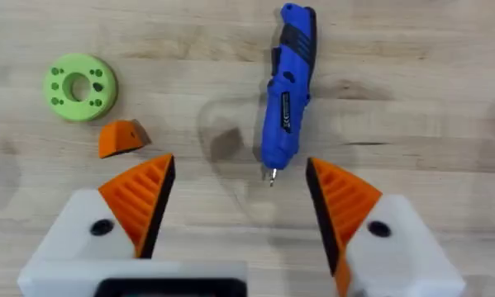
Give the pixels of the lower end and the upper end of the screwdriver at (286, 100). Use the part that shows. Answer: (269, 185) and (305, 5)
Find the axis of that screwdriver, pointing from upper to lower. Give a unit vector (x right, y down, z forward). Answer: [-0.19, 0.98, 0.03]
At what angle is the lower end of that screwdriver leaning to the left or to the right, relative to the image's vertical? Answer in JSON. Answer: {"direction": "left", "degrees": 11}
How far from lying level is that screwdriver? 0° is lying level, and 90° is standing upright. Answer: 3 degrees
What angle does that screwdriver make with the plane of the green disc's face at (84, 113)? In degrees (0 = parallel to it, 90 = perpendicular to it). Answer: 2 degrees
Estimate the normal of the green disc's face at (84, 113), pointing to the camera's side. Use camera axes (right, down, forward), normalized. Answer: [0.01, 0.08, -1.00]
